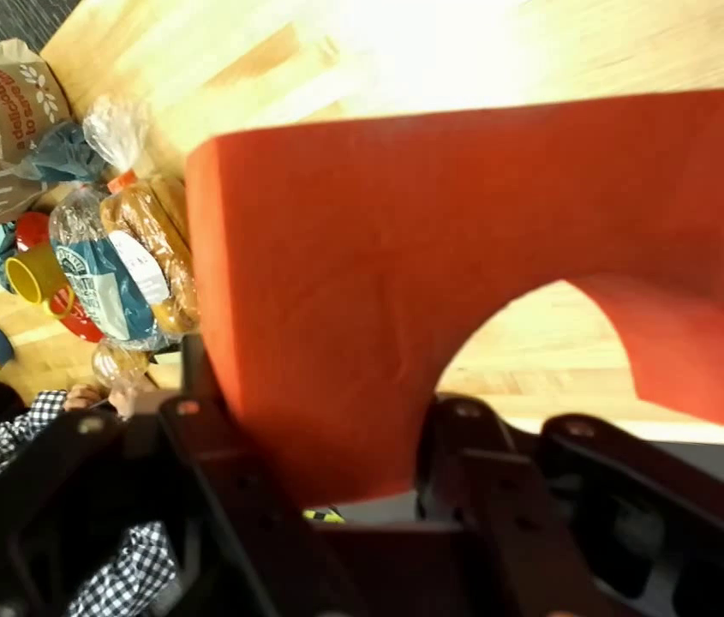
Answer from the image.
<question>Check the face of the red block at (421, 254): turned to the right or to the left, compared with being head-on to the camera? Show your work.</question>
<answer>Normal (right, down, forward): (0.32, 0.19, -0.93)
Result: right</answer>
